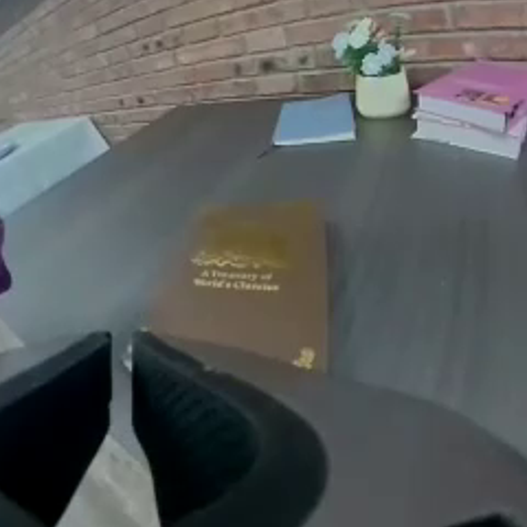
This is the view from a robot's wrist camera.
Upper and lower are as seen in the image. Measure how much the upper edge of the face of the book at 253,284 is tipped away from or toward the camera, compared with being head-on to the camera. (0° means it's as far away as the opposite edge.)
Away from the camera by 43°.
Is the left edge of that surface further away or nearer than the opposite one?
Further away.
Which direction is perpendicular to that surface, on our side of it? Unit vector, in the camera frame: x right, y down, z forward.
[-0.10, -0.72, -0.69]
